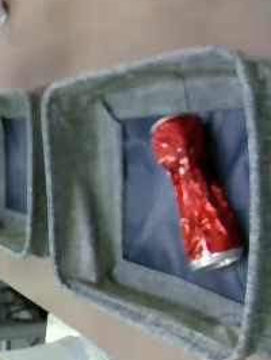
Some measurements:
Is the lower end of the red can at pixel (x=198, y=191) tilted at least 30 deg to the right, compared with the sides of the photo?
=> no
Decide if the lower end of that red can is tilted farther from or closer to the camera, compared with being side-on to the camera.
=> closer
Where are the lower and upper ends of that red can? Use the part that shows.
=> (x=218, y=269) and (x=171, y=114)
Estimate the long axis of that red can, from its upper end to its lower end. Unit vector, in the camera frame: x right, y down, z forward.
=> (0.27, 0.92, -0.29)
